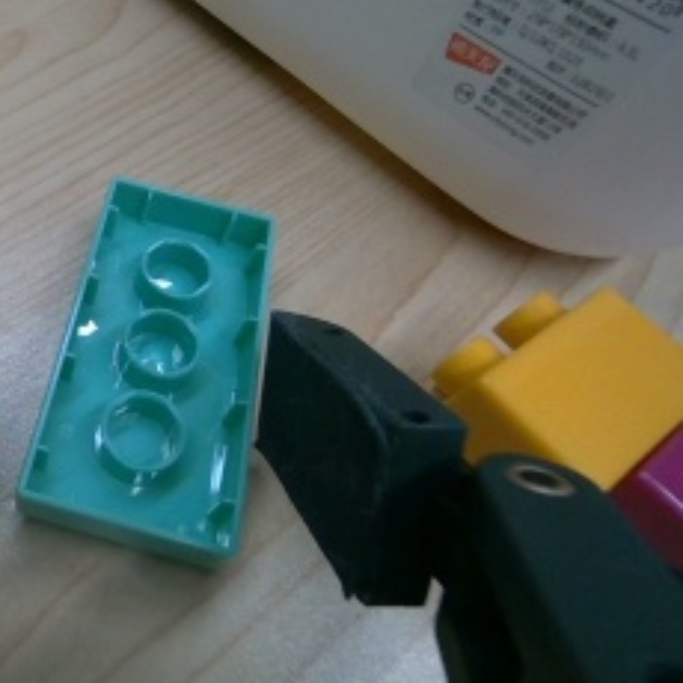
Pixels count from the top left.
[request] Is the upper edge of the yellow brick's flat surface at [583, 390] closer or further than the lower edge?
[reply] further
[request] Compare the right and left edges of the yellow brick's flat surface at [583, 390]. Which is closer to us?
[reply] the left edge
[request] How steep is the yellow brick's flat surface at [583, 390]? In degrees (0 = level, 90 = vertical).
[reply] 1°
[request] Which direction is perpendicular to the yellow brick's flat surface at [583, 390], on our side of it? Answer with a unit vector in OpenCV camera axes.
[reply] (0.43, -0.48, -0.76)
